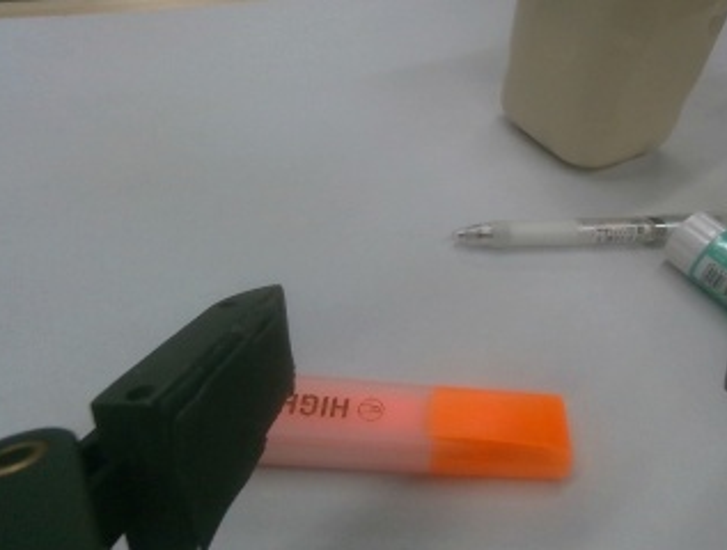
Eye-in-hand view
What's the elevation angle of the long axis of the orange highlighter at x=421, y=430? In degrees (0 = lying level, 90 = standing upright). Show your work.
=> Ends: right x=569, y=439; left x=268, y=420
Axis, left to right (right, down, forward): [0.99, 0.08, -0.12]
Up: [-0.01, -0.69, -0.72]
Result: 1 degree
